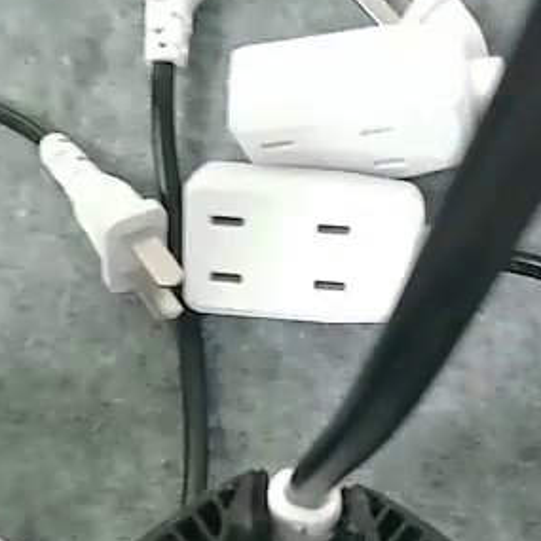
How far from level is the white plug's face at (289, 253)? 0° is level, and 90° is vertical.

20°

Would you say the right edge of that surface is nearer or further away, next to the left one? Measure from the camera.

nearer

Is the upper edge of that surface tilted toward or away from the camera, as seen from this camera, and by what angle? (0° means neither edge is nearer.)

toward by 5°

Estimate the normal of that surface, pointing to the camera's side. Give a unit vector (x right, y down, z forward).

(-0.21, 0.11, -0.97)

